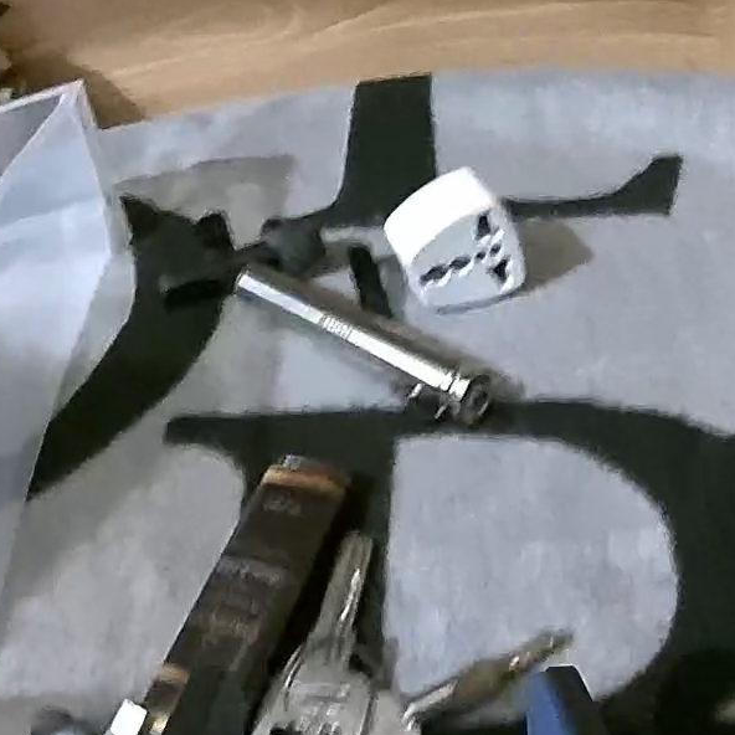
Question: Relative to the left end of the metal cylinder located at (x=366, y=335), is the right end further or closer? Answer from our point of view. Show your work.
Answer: Ends: right (x=490, y=404); left (x=241, y=269)
Axis, left to right (right, down, forward): (0.67, 0.39, -0.63)
Result: closer

